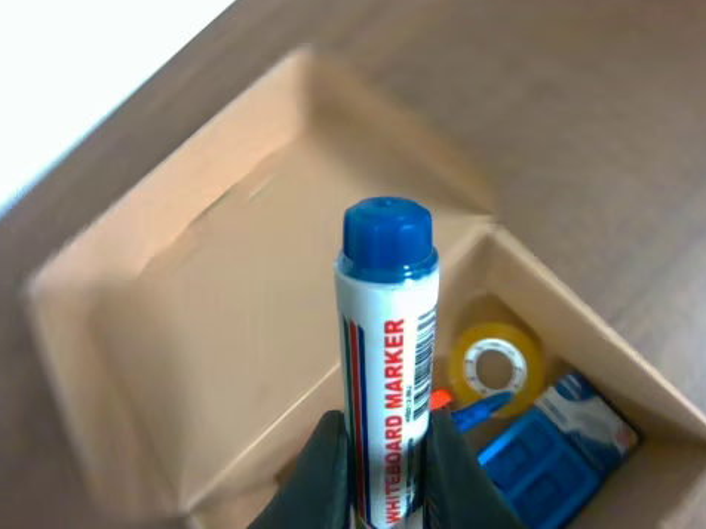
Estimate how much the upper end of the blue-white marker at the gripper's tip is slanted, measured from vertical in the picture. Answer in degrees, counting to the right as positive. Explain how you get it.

Ends: upper column 389, row 197; lower column 385, row 526
Result: 1

